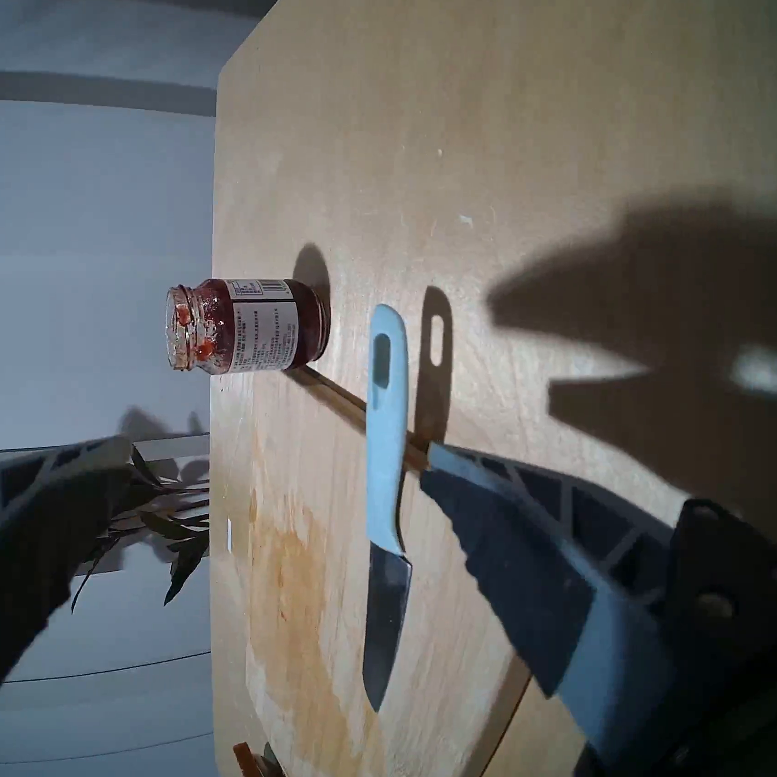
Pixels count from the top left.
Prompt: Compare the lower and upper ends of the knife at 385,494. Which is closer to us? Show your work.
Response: Ends: upper 383,304; lower 378,711
Axis, lower to upper (right, down, forward): (0.00, -0.96, -0.27)
Result: The upper end.

